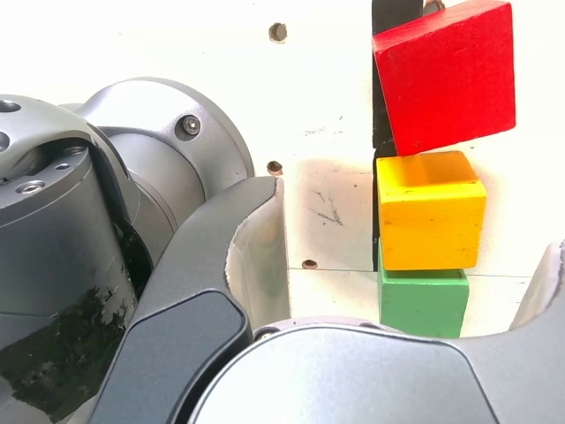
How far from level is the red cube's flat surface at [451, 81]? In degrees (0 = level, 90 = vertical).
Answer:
1°.
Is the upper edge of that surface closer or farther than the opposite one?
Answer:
Closer.
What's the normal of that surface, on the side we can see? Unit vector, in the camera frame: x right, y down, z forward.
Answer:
x=-0.18, y=0.53, z=-0.83
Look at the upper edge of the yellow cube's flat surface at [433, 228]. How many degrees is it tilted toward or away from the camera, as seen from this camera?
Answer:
36° toward the camera.
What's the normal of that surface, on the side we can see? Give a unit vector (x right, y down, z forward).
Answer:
x=-0.18, y=0.54, z=-0.82
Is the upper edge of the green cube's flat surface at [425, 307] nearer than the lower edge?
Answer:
Yes.
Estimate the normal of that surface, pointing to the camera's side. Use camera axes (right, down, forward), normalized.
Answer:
x=-0.18, y=0.53, z=-0.83
